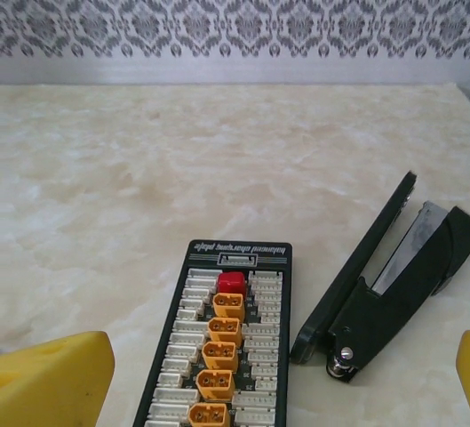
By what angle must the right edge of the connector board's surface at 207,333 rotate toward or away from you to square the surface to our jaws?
turn it 1 degree away from me
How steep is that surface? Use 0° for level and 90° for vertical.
2 degrees
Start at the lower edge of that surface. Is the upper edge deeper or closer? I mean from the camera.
deeper
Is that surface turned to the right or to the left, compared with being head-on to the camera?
to the left
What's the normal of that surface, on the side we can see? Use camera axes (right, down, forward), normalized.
(-0.12, -0.73, -0.68)
